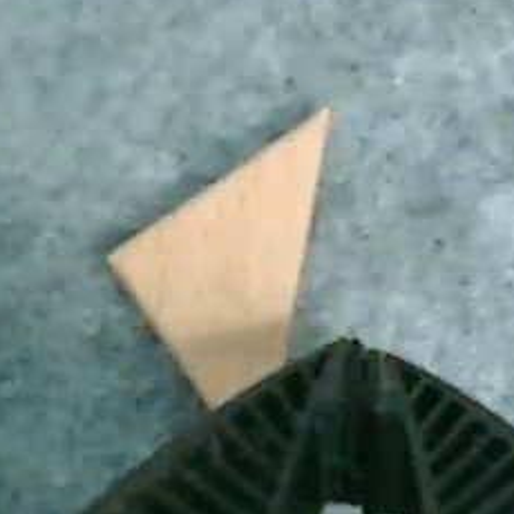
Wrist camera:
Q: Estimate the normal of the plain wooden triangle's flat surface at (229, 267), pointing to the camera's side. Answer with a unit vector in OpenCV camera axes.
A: [-0.09, -0.06, -0.99]
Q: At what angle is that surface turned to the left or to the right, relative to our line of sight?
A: To the left by 7 degrees
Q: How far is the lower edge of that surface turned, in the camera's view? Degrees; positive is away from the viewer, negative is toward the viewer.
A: -3
